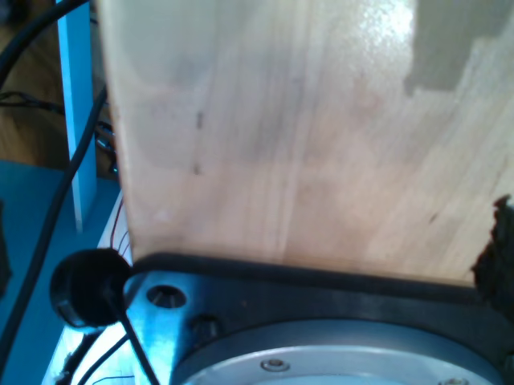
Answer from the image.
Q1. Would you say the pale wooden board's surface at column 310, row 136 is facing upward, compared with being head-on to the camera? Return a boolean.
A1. false

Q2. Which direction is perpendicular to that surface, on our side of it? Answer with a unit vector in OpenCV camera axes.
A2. [-0.06, 0.67, -0.74]

